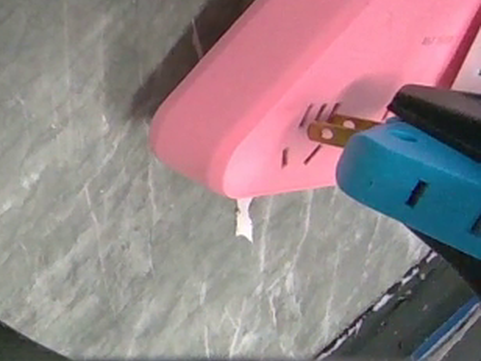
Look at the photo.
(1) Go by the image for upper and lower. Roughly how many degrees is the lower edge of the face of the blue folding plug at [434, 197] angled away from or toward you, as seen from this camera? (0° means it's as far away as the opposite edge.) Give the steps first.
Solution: Normal (right, down, forward): x=-0.55, y=0.22, z=-0.80
Result: 15 deg away
